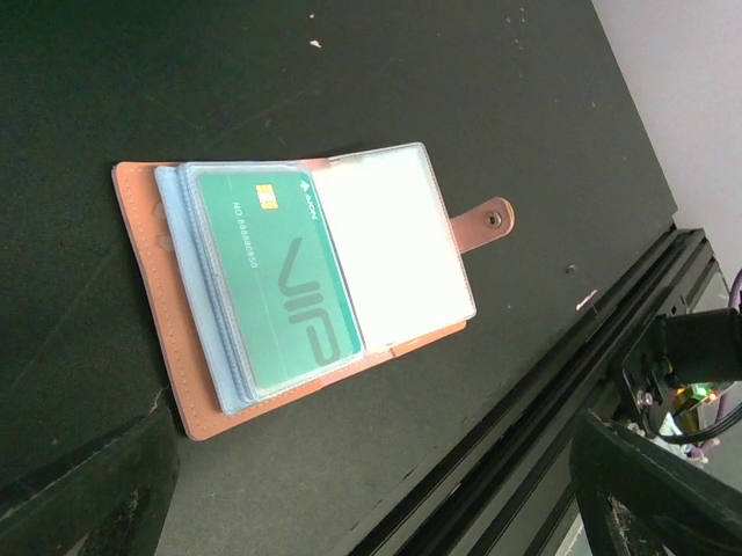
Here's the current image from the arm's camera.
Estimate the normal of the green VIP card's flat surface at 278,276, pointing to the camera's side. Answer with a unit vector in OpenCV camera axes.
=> [0.65, -0.25, -0.72]
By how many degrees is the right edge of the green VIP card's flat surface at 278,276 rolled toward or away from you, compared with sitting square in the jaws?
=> away from me by 41°
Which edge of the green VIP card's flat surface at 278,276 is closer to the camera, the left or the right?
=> the left edge
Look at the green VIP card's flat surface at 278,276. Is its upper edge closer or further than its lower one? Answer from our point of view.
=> further
